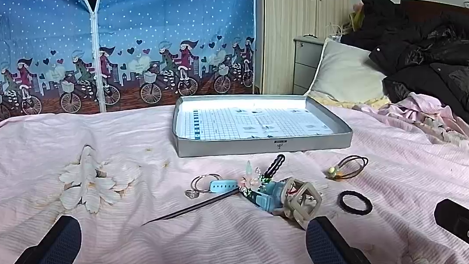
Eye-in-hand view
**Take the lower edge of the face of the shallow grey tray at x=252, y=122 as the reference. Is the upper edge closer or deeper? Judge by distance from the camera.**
Deeper

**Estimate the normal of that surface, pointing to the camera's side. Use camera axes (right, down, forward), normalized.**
x=0.04, y=-0.91, z=-0.41

